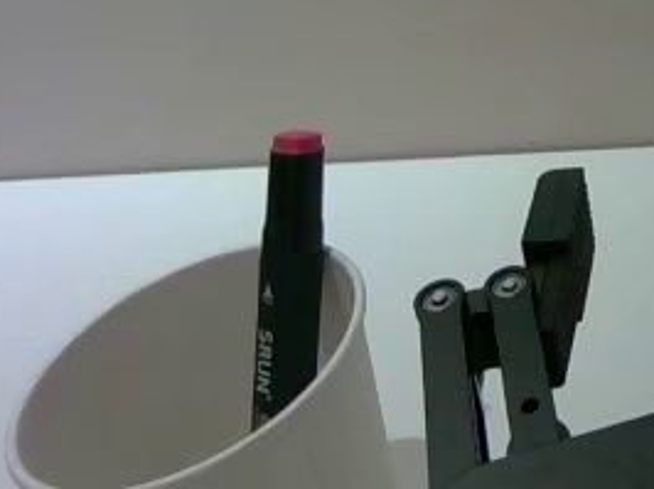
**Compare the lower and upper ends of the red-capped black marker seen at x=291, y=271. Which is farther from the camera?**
Lower.

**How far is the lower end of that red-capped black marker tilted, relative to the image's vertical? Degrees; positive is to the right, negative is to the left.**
-3

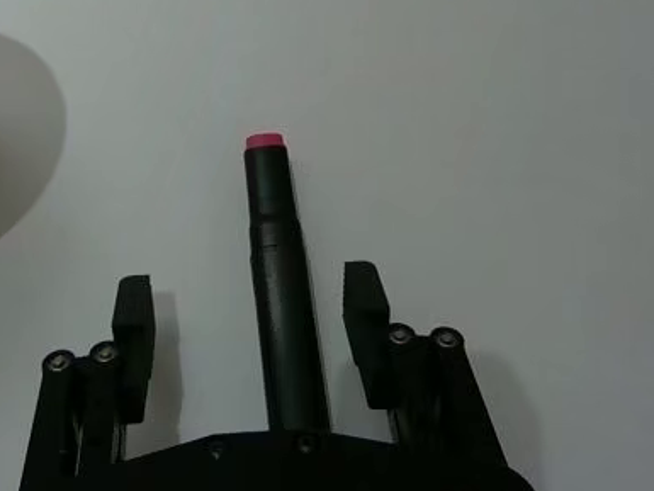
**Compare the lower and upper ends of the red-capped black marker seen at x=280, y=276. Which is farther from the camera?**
Upper.

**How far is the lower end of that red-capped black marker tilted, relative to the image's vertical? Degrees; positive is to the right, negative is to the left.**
7

